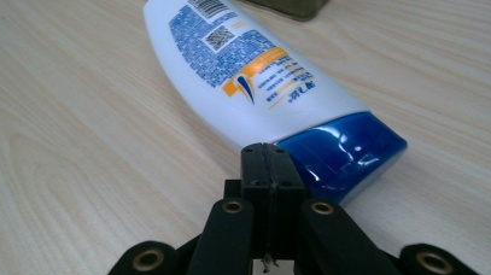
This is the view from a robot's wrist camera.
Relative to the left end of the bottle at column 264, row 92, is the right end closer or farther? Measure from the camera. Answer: Closer.
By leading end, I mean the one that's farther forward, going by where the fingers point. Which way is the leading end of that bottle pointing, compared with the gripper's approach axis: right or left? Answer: Left.
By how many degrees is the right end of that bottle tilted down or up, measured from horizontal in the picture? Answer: Down by 37 deg.
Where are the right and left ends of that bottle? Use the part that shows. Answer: column 377, row 178 and column 146, row 3
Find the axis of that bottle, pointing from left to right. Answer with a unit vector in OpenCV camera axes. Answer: x=0.71, y=0.62, z=-0.33
